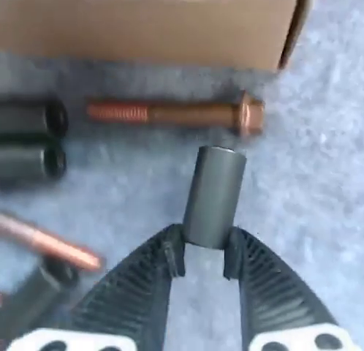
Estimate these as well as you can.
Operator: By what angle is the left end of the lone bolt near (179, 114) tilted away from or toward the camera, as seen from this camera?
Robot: 17° away from the camera
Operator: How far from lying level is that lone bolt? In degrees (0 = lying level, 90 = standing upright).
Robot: 0°
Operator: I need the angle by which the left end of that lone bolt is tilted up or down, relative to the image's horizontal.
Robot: 3° up
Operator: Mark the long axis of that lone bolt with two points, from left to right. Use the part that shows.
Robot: (86, 109) and (263, 118)
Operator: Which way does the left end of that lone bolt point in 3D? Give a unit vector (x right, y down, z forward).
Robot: [-0.96, -0.07, 0.26]
